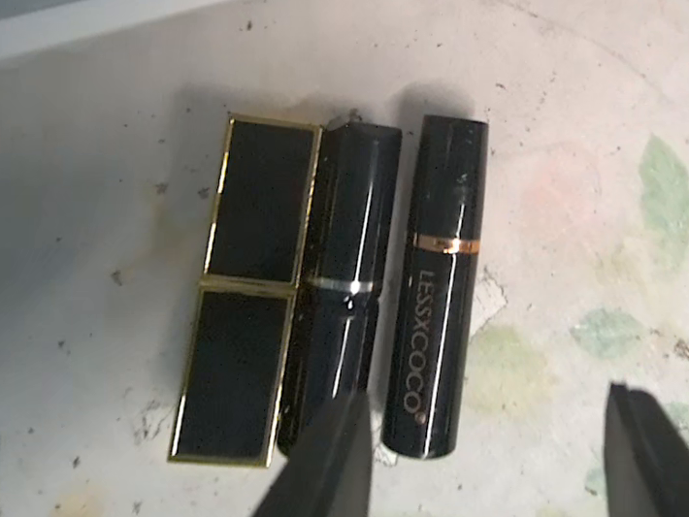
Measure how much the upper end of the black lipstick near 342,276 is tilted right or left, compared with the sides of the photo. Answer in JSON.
{"direction": "right", "degrees": 10}
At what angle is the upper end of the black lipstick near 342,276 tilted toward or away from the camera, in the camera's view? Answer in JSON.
{"direction": "toward", "degrees": 10}
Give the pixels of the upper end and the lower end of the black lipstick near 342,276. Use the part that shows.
369,123 and 311,454
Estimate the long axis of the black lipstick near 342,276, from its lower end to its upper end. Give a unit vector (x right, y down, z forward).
x=0.15, y=-0.98, z=-0.15
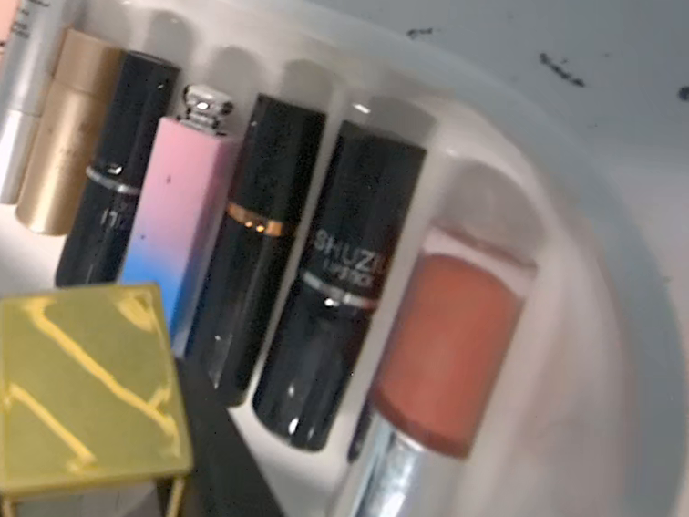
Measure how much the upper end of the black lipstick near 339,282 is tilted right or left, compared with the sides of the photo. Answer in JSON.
{"direction": "right", "degrees": 18}
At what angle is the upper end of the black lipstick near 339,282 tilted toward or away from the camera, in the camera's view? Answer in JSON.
{"direction": "toward", "degrees": 18}
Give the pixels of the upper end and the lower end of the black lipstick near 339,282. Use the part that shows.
387,132 and 286,444
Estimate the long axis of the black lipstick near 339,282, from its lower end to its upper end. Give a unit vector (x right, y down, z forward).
x=0.35, y=-0.90, z=-0.26
